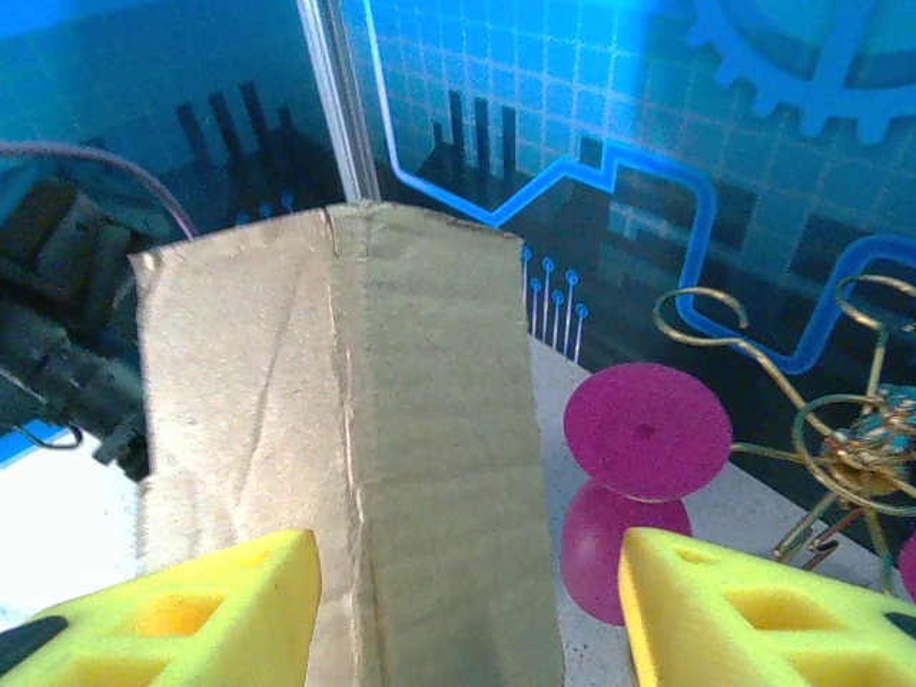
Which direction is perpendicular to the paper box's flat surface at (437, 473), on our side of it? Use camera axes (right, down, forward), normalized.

(0.71, -0.09, -0.69)

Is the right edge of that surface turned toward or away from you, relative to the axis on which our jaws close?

away from me

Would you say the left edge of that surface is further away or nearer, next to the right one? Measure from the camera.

nearer

